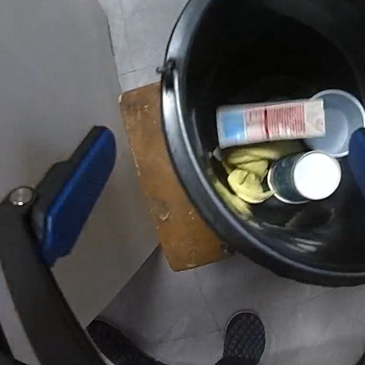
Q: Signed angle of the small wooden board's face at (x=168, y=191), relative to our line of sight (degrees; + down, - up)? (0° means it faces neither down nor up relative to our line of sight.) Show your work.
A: Normal (right, down, forward): (-0.04, 0.02, -1.00)
Result: 3
